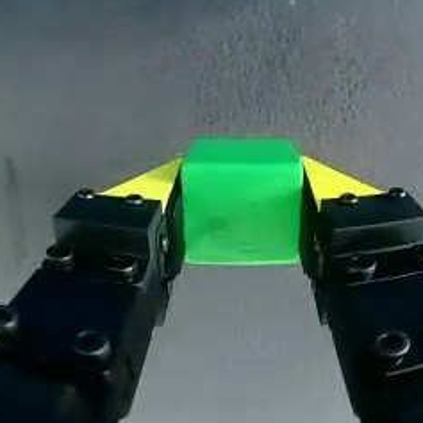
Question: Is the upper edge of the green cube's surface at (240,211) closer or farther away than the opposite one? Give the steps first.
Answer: Normal (right, down, forward): x=-0.09, y=0.32, z=-0.94
Result: closer

